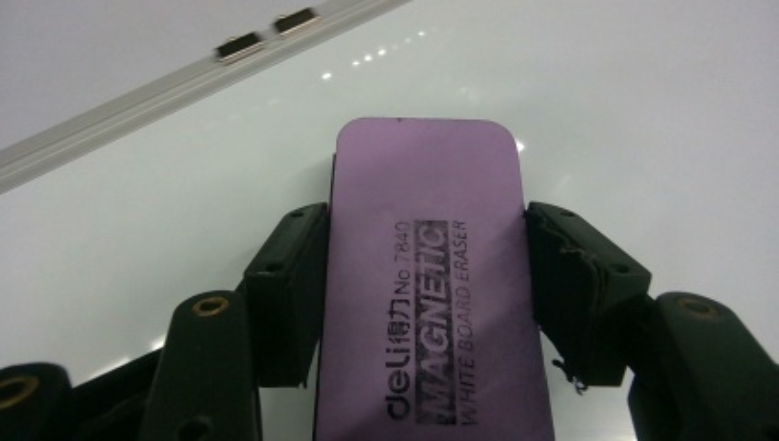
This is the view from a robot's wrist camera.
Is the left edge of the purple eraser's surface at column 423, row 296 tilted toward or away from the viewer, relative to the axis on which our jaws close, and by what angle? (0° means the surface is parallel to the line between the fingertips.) 2° toward
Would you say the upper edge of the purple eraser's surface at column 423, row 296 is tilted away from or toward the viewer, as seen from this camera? away
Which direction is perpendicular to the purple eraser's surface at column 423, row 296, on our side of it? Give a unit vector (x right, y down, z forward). x=0.03, y=-0.41, z=-0.91
